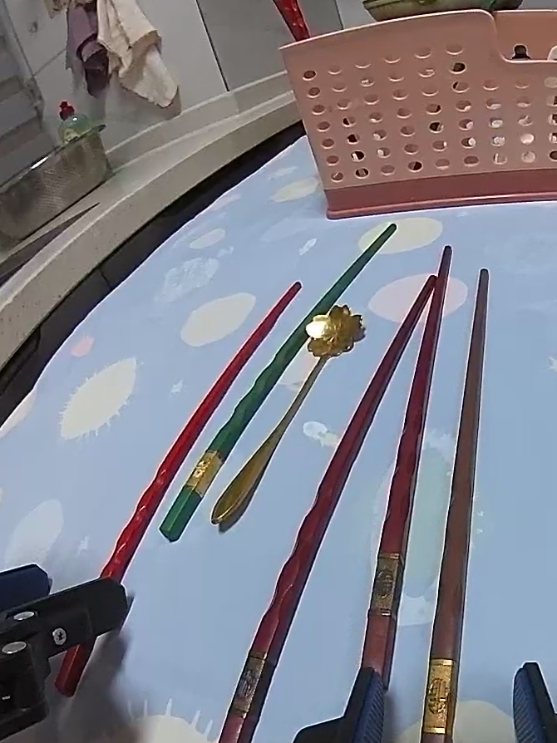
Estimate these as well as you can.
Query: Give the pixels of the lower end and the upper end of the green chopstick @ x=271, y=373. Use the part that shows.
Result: x=166, y=538 and x=395, y=224
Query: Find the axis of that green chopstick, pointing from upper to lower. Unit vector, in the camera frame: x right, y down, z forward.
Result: (-0.46, 0.65, -0.60)
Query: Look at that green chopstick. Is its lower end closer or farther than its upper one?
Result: Closer.
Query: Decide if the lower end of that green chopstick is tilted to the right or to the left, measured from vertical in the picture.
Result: To the left.
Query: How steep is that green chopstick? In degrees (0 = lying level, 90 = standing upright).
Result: 1 degree.
